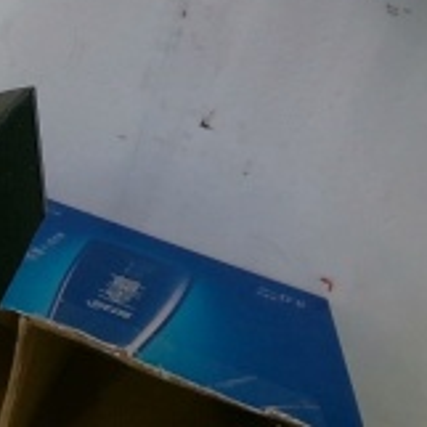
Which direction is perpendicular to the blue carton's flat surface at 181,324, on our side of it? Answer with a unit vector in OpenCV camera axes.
(0.33, -0.91, -0.24)
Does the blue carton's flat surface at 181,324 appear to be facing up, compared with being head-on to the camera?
Yes.
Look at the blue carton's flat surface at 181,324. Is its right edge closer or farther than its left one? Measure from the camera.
Farther.
